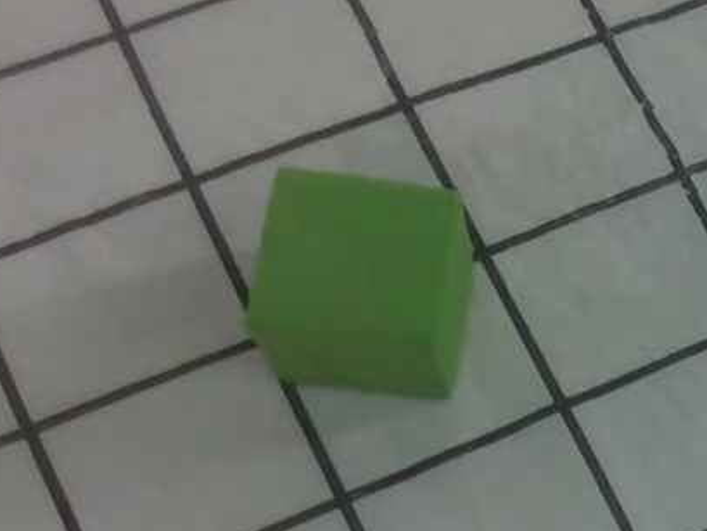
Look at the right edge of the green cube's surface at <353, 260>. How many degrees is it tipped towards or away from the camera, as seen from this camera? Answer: towards by 9 degrees
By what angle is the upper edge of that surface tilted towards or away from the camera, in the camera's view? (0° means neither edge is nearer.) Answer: away by 24 degrees
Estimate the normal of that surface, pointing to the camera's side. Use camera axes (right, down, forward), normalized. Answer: (-0.14, -0.39, -0.91)
